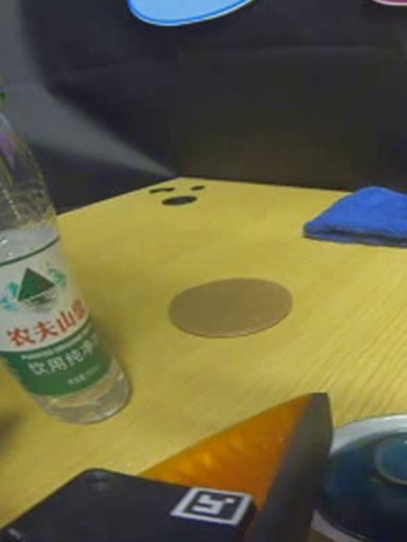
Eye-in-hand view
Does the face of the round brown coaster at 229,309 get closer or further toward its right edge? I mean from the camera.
closer

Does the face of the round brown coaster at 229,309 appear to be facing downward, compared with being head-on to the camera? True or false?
false

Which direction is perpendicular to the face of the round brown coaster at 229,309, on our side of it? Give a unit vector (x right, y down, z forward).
[-0.18, -0.89, -0.43]

